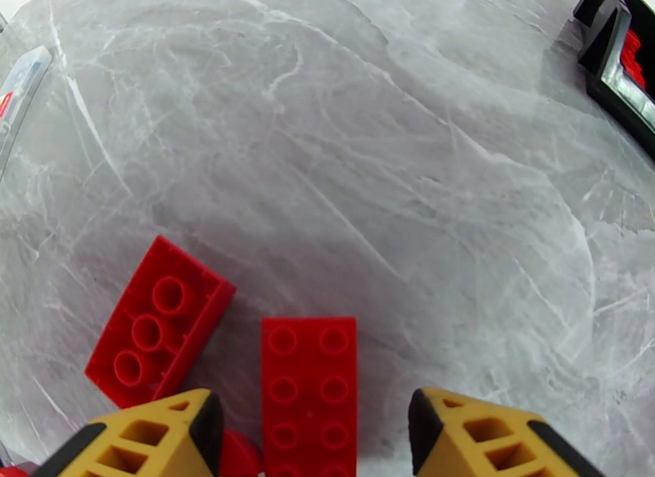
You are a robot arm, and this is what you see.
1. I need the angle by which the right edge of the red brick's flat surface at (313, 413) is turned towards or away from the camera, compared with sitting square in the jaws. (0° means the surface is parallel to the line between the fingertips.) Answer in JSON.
{"direction": "none", "degrees": 0}
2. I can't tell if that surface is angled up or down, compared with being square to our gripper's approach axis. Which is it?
up
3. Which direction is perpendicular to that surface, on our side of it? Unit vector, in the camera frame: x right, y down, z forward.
(0.04, -0.28, -0.96)
